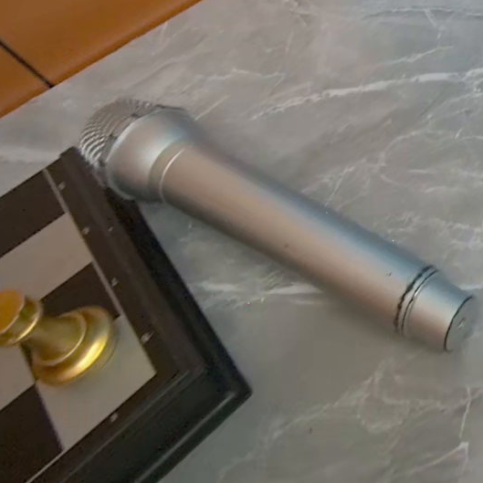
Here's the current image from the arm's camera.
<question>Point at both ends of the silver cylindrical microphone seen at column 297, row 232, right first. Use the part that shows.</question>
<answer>column 466, row 330 and column 94, row 115</answer>
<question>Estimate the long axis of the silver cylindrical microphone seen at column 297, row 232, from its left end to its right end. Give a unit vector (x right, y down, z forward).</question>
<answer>[0.66, 0.45, -0.61]</answer>
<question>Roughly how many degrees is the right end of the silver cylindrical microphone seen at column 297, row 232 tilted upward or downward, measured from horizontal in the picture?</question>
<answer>downward by 30 deg</answer>
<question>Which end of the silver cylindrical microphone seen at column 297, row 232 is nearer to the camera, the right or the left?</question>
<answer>the right end</answer>
